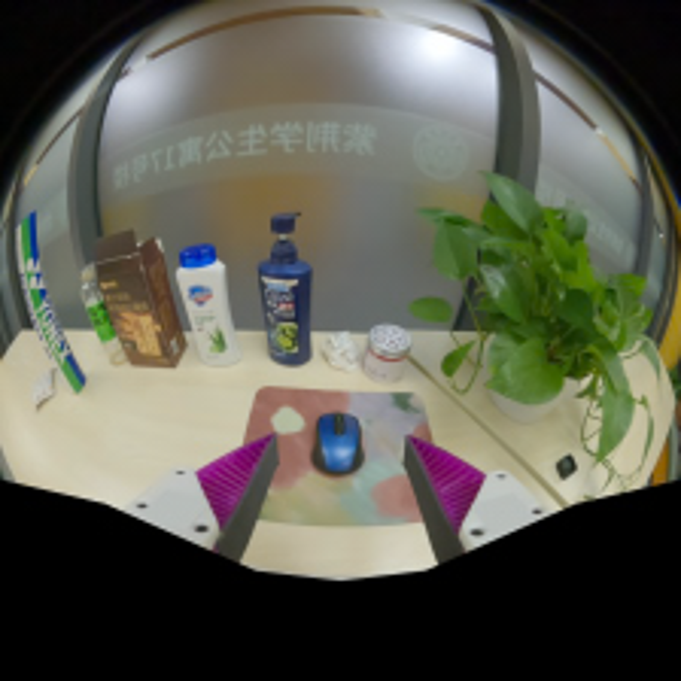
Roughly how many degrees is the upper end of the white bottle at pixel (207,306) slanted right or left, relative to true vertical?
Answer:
Left by 1°.
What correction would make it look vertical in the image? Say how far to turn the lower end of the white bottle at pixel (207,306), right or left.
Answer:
Turn it left by 14°.
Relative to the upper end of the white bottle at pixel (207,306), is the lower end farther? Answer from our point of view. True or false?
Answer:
True.
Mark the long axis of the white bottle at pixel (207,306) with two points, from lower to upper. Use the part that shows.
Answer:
(224,366) and (195,245)
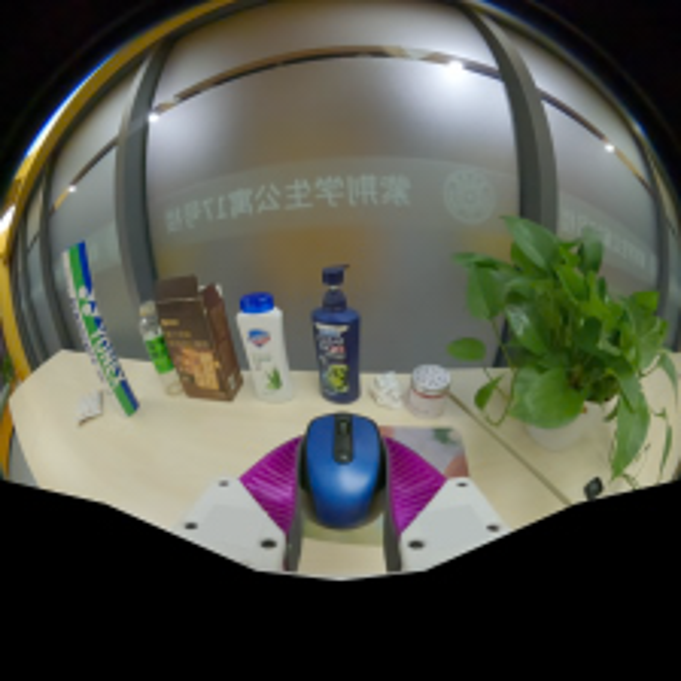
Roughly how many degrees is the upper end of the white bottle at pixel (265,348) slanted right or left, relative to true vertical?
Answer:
0°.
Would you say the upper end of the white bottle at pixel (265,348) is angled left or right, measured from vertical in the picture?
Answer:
Left.
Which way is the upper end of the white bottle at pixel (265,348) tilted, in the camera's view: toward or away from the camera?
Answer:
Toward.
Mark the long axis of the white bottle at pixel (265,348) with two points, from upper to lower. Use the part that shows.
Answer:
(255,294) and (277,402)
